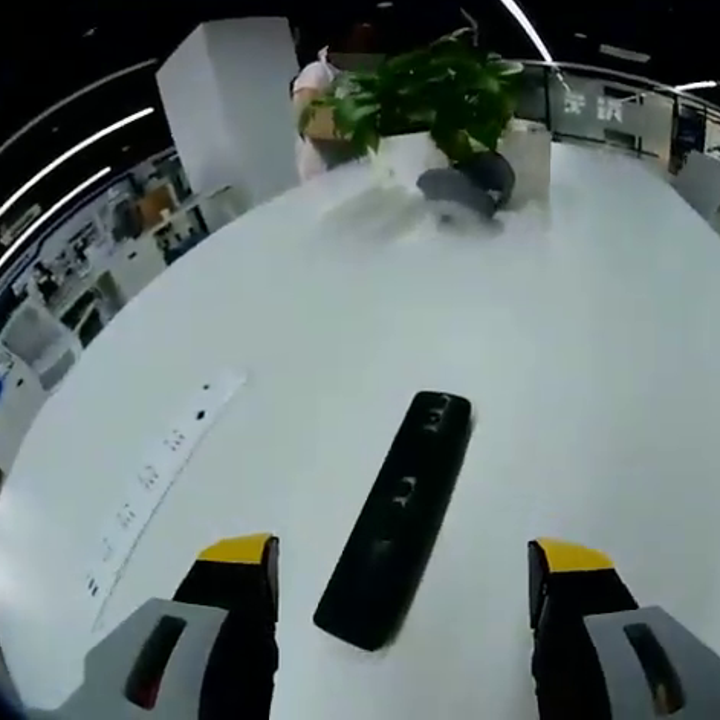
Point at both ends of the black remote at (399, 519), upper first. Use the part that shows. (449, 392) and (345, 641)
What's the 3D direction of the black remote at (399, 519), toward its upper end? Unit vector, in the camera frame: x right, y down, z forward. x=0.44, y=-0.70, z=0.57
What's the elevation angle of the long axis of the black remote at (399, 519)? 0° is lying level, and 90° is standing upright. 1°
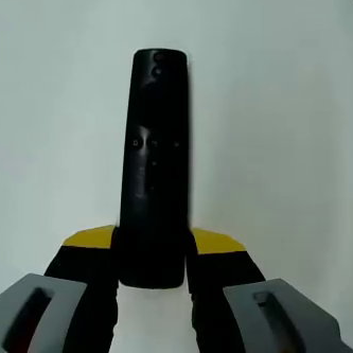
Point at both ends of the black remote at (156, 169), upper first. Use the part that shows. (162, 49) and (150, 288)
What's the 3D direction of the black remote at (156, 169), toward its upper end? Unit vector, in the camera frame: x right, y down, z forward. x=0.03, y=-1.00, z=0.09
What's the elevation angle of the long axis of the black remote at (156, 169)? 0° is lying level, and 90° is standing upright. 0°
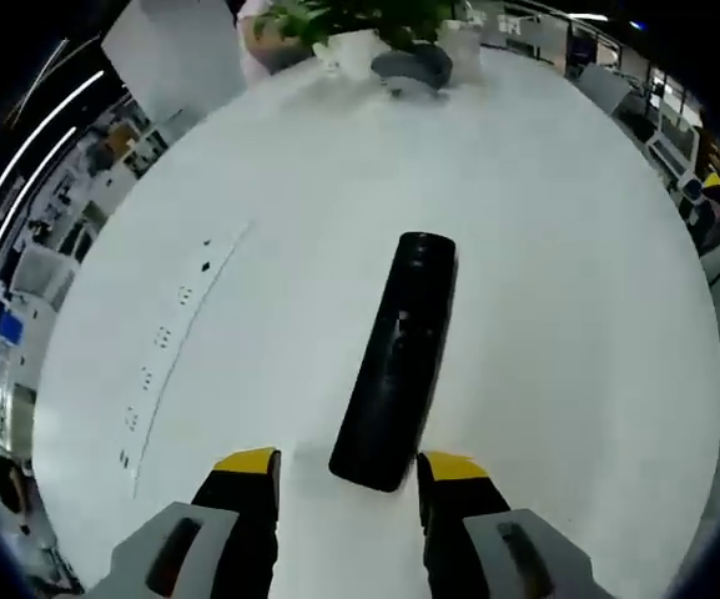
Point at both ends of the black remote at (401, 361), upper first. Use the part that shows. (429, 233) and (363, 485)
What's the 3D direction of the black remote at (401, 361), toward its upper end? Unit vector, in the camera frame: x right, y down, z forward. x=0.28, y=-0.88, z=0.39
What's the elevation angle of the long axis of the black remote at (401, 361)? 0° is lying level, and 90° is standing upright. 1°
